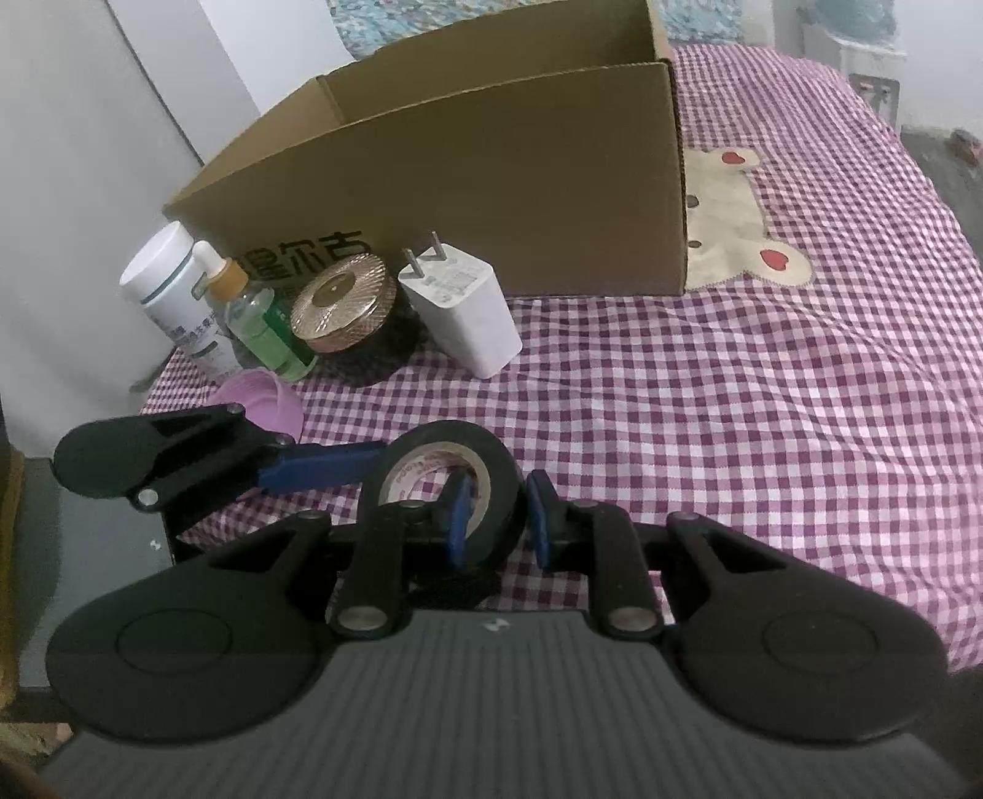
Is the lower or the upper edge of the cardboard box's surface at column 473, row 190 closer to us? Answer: the upper edge
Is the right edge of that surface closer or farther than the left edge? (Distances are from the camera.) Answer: closer
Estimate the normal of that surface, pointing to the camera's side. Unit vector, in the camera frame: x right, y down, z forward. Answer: x=-0.22, y=0.85, z=-0.47
